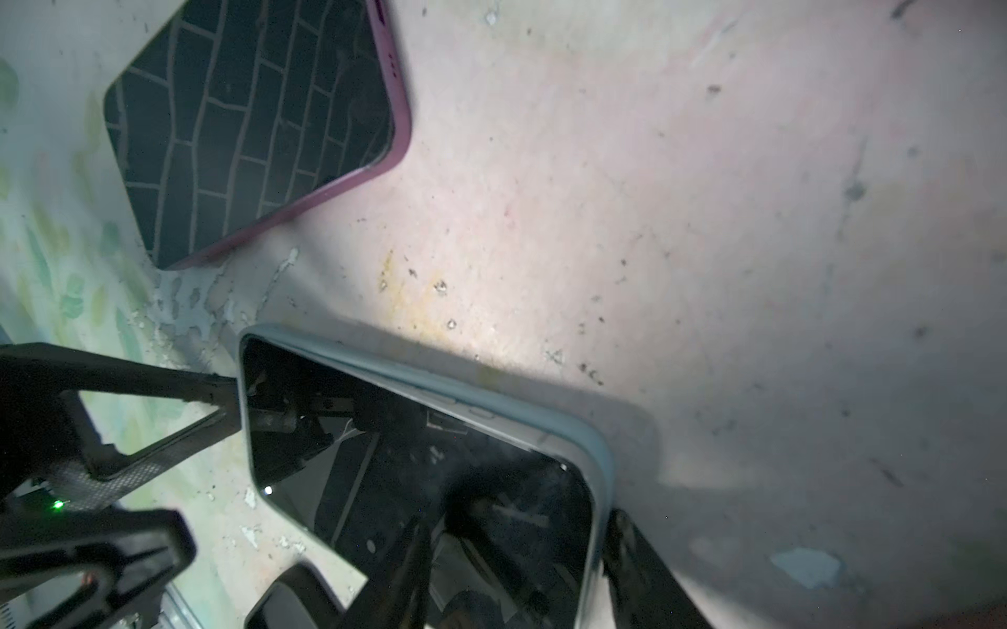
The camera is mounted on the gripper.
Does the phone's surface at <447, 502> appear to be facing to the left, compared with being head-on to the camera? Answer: Yep
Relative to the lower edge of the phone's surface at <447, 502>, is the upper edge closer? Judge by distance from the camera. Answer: Yep
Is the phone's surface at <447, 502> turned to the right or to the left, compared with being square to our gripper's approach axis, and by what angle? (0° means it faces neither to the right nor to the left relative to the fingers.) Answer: 28 degrees left
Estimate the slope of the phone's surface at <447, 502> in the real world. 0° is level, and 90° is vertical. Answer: 3 degrees
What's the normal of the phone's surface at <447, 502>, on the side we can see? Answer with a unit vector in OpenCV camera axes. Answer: x=-0.46, y=0.11, z=-0.88
